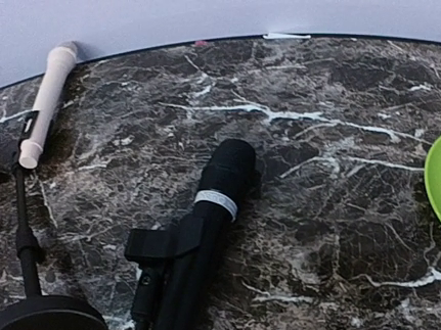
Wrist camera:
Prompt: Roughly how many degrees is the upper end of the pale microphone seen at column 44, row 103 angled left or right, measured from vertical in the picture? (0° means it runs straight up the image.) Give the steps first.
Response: Ends: upper column 69, row 41; lower column 26, row 168
Result: 19° right.

